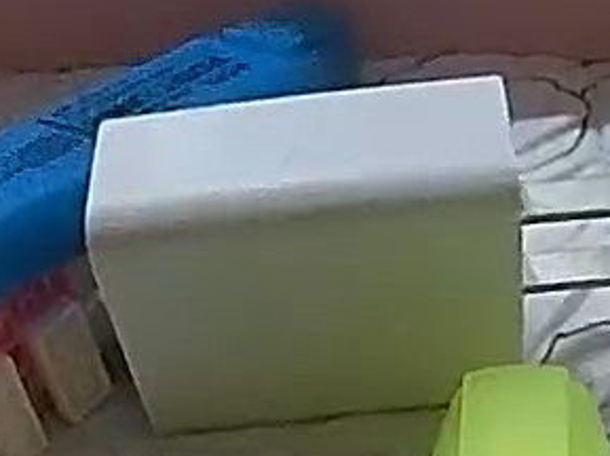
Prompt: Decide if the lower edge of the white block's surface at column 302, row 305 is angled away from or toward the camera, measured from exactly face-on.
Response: Away from the camera.

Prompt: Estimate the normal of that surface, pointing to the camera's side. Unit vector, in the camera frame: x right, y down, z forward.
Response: [-0.02, 0.58, -0.81]

